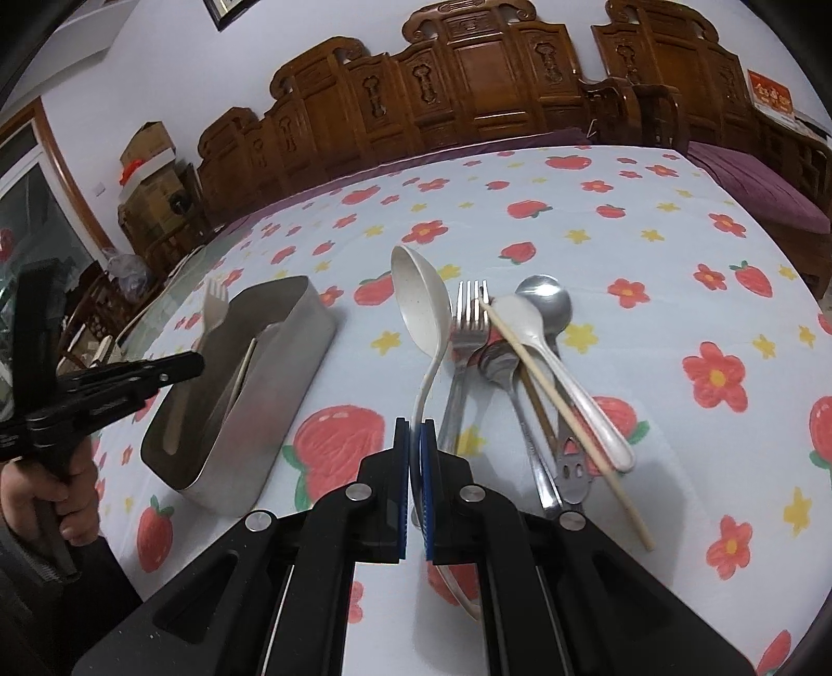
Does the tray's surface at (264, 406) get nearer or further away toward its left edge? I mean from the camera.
Nearer.
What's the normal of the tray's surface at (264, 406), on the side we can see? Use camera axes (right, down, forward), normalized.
x=0.92, y=0.00, z=-0.39
